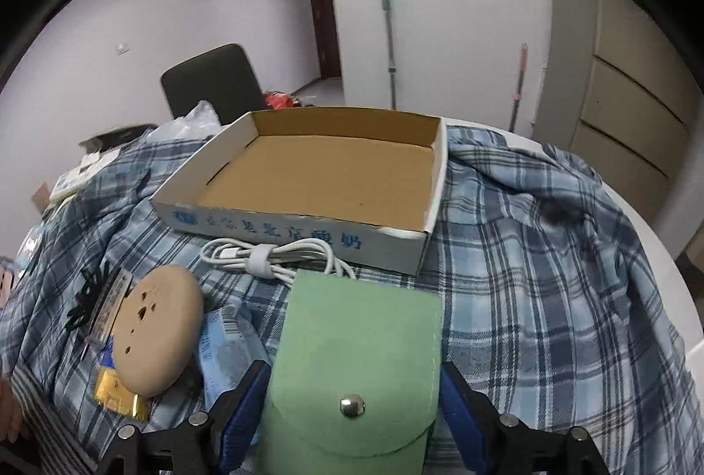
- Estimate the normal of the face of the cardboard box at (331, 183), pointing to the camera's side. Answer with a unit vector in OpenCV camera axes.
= (-0.07, -0.67, -0.74)
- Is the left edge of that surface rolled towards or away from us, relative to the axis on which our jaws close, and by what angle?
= 4° away.
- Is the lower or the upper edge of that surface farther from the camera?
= Upper.
